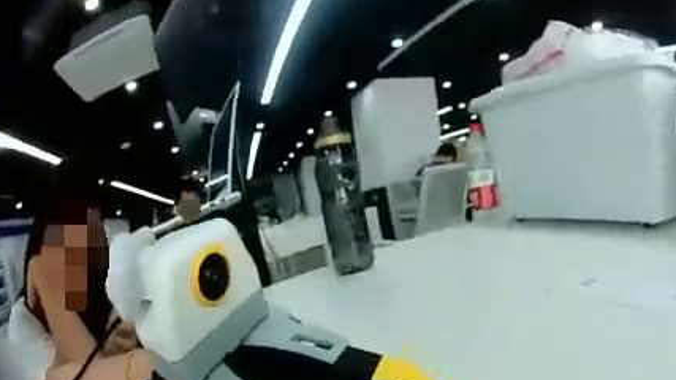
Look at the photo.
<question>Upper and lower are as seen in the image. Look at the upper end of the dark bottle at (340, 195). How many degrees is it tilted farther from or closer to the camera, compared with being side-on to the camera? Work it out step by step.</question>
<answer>Ends: upper (331, 117); lower (355, 272)
Axis, lower to upper (right, down, forward): x=-0.18, y=-0.98, z=0.08
Result: Farther from the camera by 4°</answer>
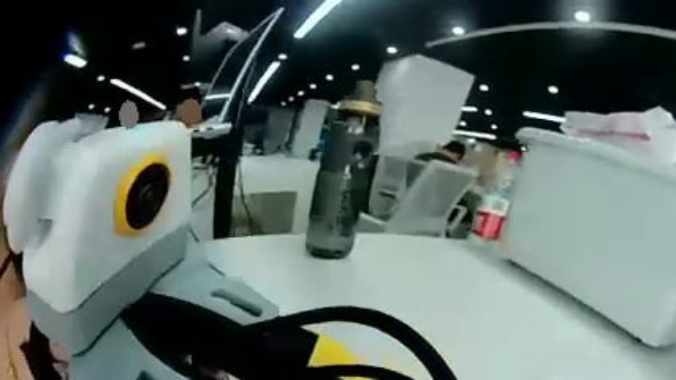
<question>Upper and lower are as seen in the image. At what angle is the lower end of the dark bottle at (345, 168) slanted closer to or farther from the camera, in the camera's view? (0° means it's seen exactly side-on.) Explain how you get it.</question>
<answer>Ends: lower (330, 258); upper (369, 81)
Axis, upper to lower (right, down, forward): x=-0.14, y=0.99, z=0.07
Result: 0°</answer>
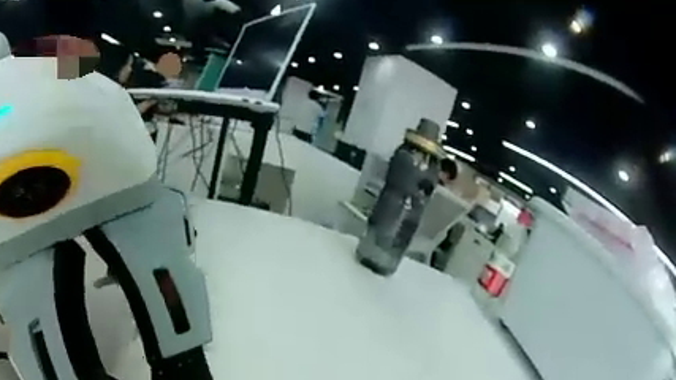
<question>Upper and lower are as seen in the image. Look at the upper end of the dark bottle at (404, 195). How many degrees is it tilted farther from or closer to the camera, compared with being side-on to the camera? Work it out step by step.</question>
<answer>Ends: upper (428, 120); lower (373, 270)
Axis, lower to upper (right, down, forward): x=0.34, y=-0.94, z=-0.10
Result: Closer to the camera by 2°</answer>
